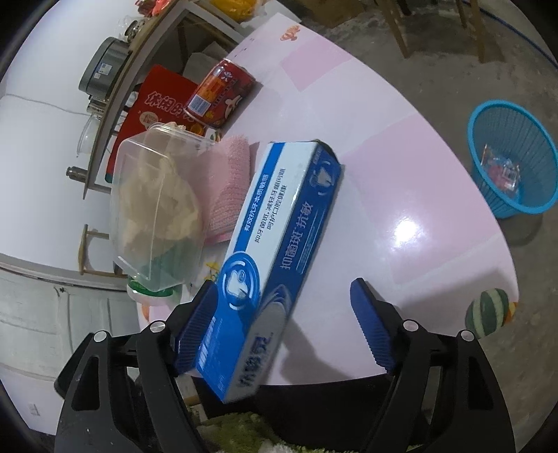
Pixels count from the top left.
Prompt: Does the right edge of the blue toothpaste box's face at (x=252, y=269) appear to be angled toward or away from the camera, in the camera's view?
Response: toward

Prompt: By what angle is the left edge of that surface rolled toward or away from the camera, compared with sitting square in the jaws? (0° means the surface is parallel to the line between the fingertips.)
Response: 37° away

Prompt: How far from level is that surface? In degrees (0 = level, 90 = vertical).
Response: 1°

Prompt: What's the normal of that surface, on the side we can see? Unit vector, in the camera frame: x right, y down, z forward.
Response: (-0.61, -0.22, -0.76)

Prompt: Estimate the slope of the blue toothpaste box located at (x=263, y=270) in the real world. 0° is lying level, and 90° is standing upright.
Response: 1°

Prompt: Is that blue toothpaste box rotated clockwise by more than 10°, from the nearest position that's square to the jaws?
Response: yes

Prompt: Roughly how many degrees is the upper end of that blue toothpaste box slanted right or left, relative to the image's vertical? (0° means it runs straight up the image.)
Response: 20° right

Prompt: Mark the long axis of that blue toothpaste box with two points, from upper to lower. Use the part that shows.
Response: (x=311, y=137) and (x=218, y=401)

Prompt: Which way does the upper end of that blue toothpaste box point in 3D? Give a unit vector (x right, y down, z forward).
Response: (0.34, -0.94, 0.01)

